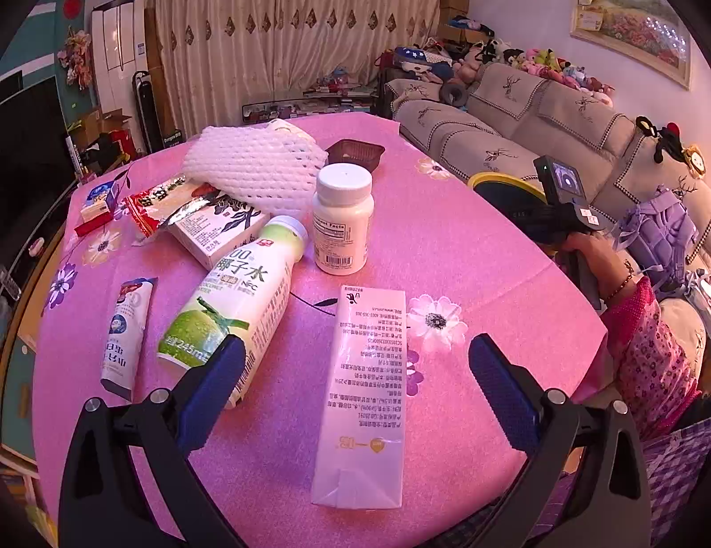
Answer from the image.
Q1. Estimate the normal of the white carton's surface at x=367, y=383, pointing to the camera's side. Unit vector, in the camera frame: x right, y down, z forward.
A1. (0.06, -0.63, -0.77)

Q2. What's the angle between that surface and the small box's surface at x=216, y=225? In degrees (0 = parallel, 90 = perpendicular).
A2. 8 degrees

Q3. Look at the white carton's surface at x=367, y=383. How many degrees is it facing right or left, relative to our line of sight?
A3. Right by 6 degrees

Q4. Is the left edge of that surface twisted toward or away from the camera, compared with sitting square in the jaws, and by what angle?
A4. Toward by 2 degrees

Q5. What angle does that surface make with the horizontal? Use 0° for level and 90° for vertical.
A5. 2 degrees

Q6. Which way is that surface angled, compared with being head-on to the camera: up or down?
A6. Up

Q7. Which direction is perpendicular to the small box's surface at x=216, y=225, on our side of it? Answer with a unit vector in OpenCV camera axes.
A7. (0.18, -0.58, -0.79)

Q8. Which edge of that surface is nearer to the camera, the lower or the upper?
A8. Lower

